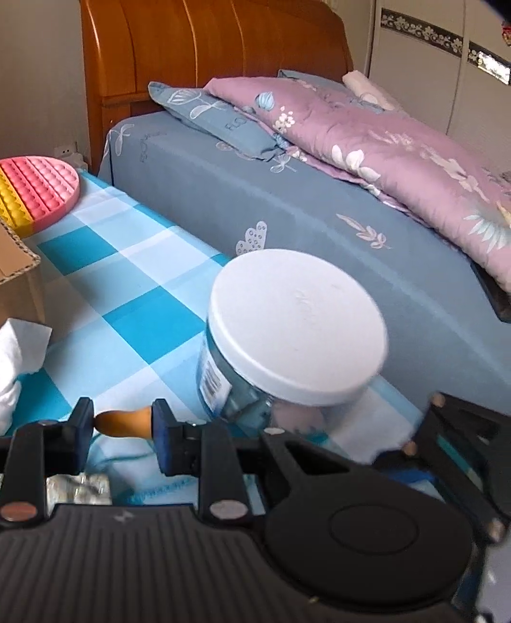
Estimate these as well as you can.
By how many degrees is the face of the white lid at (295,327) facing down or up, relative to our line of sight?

43° up

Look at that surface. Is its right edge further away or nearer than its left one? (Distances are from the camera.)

further away

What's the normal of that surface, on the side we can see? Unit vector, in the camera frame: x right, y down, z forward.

x=0.23, y=-0.68, z=-0.69

